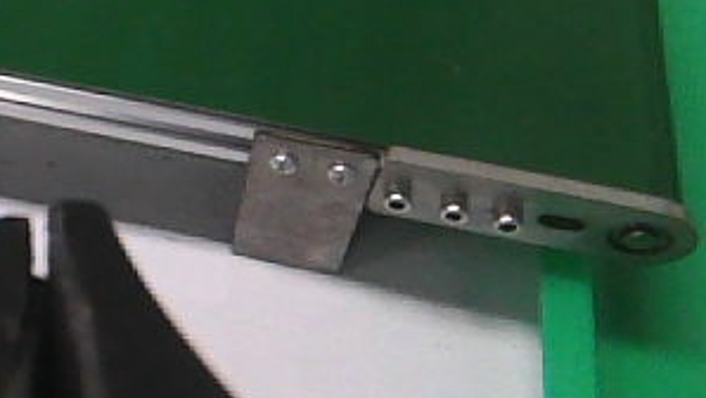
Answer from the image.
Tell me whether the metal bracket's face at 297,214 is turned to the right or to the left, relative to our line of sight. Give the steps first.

Normal (right, down, forward): x=-0.09, y=0.86, z=-0.50
Result: Left.

